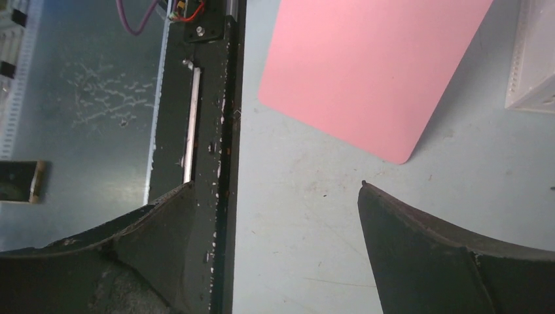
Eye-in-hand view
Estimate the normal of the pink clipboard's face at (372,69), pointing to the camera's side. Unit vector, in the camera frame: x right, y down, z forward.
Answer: x=-0.48, y=0.31, z=-0.82
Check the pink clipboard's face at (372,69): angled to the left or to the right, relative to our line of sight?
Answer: left
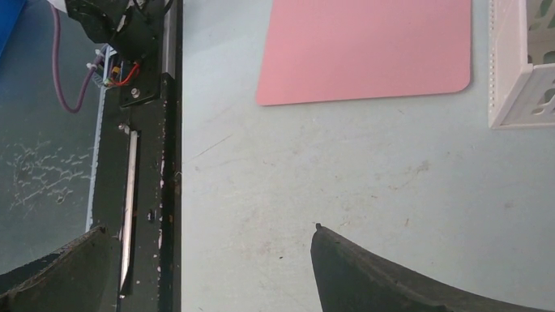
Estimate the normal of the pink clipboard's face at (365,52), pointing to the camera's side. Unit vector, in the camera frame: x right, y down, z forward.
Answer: x=-0.29, y=-0.38, z=-0.88
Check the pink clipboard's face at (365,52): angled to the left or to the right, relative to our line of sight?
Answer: left
